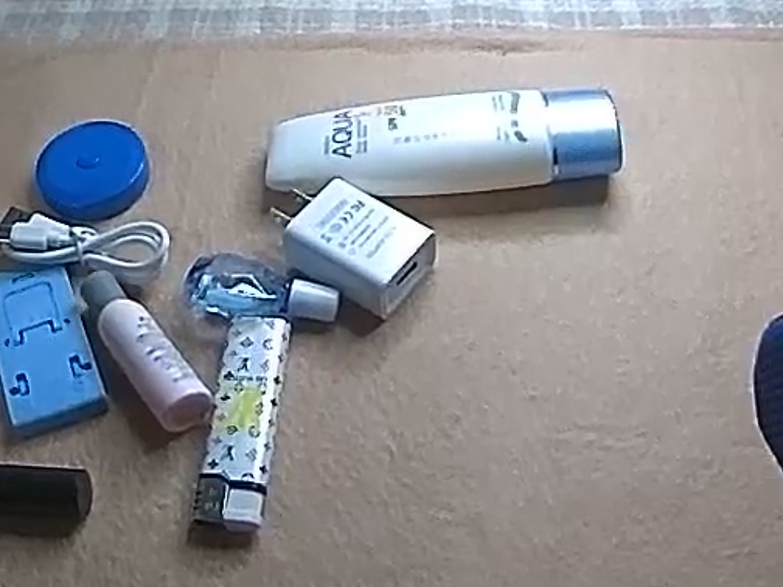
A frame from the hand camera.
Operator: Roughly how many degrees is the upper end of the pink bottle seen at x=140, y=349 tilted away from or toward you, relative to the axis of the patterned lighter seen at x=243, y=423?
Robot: 10° away.
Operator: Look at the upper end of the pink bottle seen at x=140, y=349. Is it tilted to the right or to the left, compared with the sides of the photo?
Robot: Left.
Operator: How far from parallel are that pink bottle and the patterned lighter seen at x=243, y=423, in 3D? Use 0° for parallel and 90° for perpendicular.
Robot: 43°.
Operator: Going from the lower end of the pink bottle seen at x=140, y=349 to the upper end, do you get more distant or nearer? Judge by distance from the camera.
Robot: More distant.
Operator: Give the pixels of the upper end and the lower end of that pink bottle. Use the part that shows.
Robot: x=83, y=273 and x=198, y=424
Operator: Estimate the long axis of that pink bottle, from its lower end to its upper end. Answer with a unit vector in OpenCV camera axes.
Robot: [-0.64, -0.57, 0.52]
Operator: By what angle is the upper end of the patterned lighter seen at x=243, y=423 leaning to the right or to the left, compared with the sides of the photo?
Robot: 9° right.
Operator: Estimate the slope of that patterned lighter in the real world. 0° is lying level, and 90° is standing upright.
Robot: 0°.
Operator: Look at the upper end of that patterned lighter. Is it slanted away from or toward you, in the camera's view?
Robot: Away.
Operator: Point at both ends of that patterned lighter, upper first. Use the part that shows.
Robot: x=261, y=315 and x=226, y=530
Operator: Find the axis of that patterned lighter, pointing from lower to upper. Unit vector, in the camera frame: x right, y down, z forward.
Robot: [0.05, -0.82, 0.58]
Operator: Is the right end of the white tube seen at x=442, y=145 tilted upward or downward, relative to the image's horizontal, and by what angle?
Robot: 4° up.
